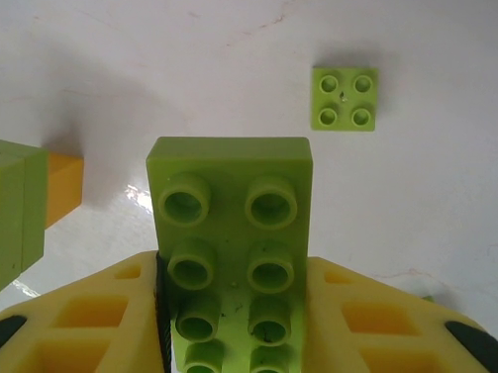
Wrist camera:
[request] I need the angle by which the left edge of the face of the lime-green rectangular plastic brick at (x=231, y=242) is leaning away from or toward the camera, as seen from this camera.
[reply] 6 degrees away
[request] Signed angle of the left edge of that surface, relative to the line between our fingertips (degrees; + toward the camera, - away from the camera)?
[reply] -4
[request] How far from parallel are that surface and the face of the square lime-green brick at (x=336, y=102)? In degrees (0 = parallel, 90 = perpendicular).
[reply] 11 degrees
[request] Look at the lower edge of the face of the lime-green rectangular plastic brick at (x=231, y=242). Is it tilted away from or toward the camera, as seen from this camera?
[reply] Away
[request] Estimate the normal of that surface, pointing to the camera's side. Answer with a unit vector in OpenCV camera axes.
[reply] [-0.04, 0.45, -0.89]
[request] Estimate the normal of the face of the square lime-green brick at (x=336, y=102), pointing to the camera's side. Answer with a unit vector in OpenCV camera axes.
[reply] [-0.12, 0.29, -0.95]
